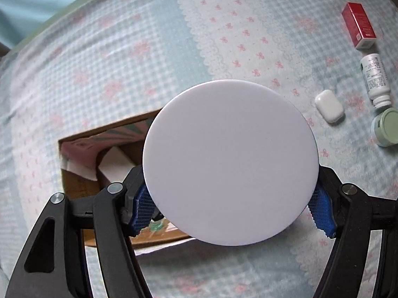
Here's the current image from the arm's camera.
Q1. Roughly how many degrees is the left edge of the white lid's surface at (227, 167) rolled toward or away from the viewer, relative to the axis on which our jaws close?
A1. away from the viewer by 3 degrees

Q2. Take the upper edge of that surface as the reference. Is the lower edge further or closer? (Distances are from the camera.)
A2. further

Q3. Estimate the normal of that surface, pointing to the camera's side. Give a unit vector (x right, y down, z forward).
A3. x=-0.19, y=0.14, z=-0.97

